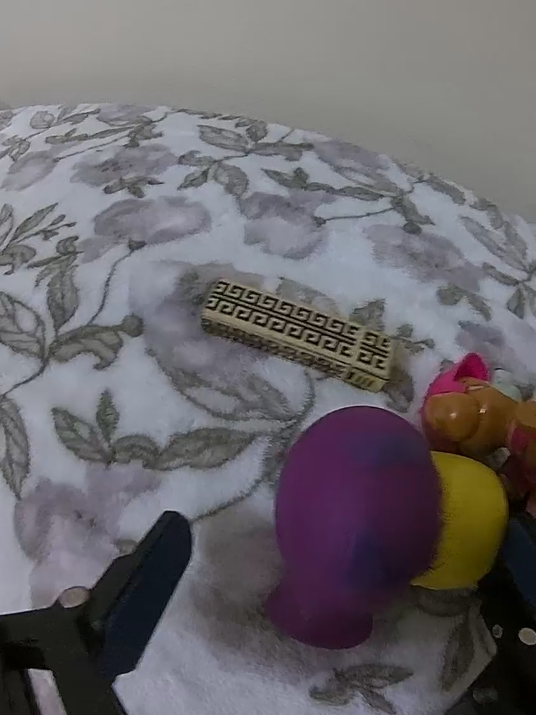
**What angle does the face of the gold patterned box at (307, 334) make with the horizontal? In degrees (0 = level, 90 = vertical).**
8 degrees

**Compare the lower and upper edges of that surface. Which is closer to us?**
Lower

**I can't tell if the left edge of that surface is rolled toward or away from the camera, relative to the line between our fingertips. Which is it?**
Toward

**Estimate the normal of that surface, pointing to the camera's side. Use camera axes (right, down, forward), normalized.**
x=0.02, y=-0.43, z=-0.90

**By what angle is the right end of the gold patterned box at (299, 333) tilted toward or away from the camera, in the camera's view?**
Toward by 5 degrees

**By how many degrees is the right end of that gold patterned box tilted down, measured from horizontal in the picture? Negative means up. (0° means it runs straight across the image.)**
21

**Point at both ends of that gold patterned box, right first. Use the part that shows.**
(392, 369) and (206, 299)

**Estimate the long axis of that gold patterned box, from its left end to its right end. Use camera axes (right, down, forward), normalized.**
x=0.93, y=0.36, z=-0.13

